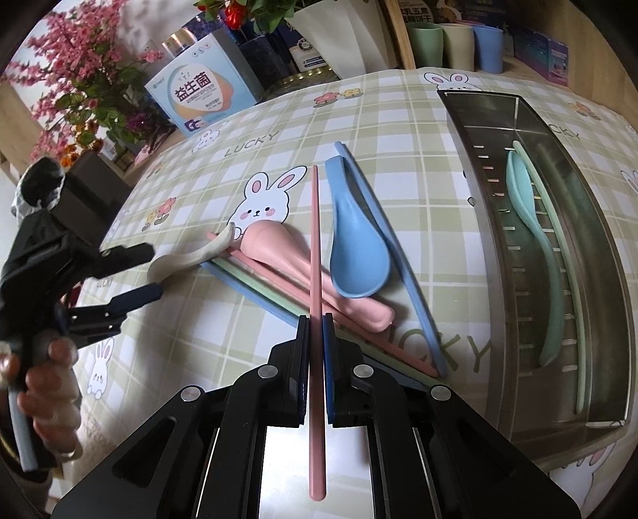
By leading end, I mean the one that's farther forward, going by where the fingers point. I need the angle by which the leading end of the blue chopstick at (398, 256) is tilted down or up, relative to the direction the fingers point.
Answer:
41 degrees up
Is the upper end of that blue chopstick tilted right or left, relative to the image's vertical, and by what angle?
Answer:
24 degrees left
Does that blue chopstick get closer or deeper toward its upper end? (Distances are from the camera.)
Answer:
Deeper
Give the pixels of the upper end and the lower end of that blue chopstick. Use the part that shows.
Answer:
(338, 141) and (445, 376)
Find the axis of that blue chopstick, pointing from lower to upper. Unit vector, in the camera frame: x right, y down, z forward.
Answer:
x=-0.21, y=-0.80, z=0.56
